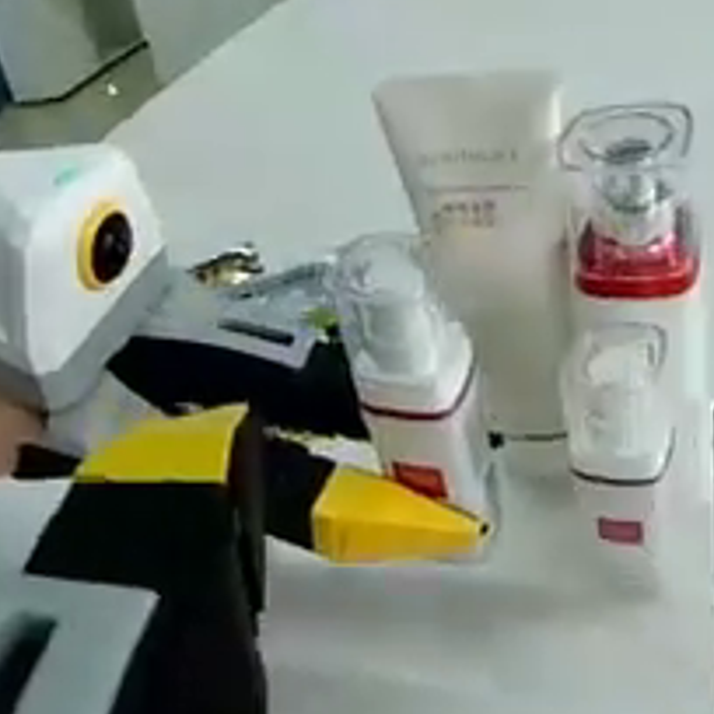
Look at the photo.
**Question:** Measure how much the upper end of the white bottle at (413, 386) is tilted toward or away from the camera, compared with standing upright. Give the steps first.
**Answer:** Ends: upper (361, 238); lower (470, 530)
Axis, lower to upper (right, down, forward): (-0.30, -0.78, -0.55)
Up: (-0.29, -0.70, -0.65)
Result: 7° away

